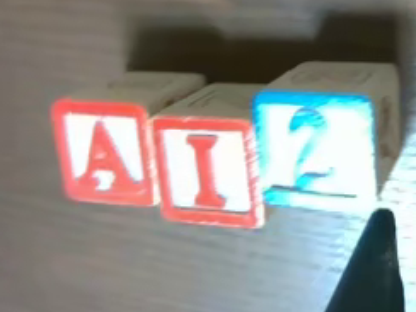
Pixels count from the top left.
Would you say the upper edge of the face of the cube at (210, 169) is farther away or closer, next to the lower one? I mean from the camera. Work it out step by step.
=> Normal (right, down, forward): [-0.50, 0.38, -0.78]
Result: closer
